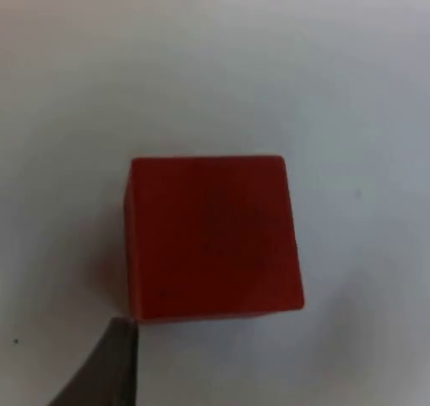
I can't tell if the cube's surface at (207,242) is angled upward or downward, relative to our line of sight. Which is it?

up

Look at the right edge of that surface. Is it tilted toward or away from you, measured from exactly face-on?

away

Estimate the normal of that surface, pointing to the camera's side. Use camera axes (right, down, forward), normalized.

(0.23, -0.31, -0.92)

